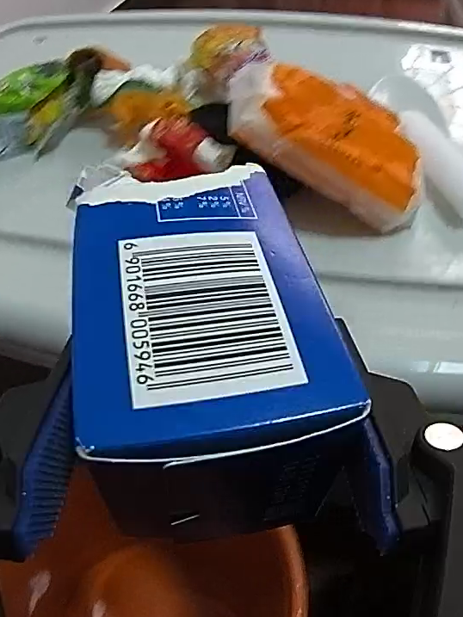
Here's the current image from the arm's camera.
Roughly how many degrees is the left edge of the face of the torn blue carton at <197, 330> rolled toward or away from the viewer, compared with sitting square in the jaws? 1 degree away
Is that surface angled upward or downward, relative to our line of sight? Up
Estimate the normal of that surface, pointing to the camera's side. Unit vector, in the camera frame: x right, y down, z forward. x=0.01, y=-0.63, z=-0.77
